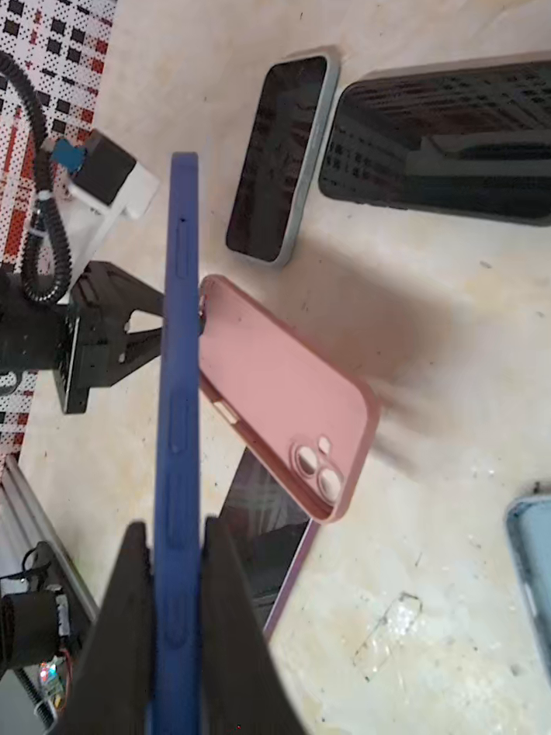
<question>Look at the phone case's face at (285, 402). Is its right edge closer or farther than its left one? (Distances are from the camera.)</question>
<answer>Closer.</answer>
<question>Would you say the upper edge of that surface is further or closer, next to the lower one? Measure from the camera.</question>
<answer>Closer.</answer>
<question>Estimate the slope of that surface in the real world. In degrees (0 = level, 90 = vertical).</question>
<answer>10°.</answer>
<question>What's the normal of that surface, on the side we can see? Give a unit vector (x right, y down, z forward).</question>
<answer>x=-0.75, y=0.08, z=-0.66</answer>
